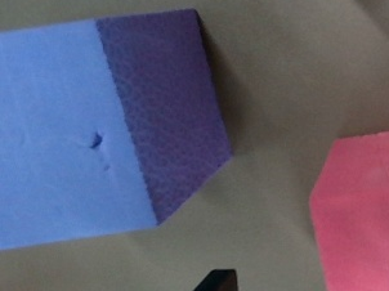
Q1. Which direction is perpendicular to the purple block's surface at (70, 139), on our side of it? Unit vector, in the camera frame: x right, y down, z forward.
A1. [-0.37, 0.30, -0.88]

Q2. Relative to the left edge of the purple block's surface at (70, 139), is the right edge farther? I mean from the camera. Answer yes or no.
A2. No

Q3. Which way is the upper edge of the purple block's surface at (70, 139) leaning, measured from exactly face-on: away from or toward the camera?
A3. Toward the camera

